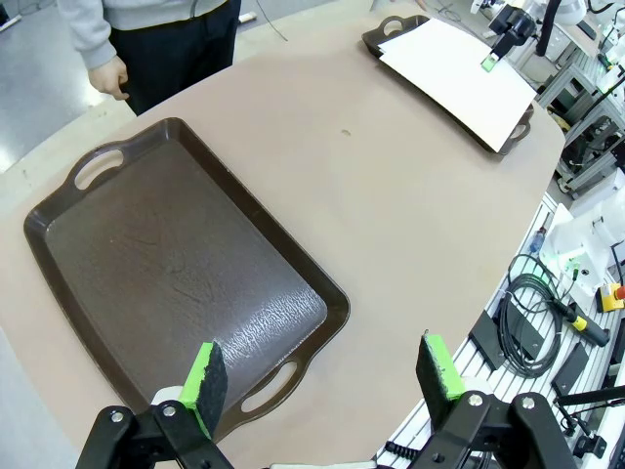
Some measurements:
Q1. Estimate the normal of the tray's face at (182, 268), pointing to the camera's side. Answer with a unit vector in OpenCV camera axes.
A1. (0.21, -0.38, -0.90)

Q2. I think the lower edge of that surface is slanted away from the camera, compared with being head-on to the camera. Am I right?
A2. No.

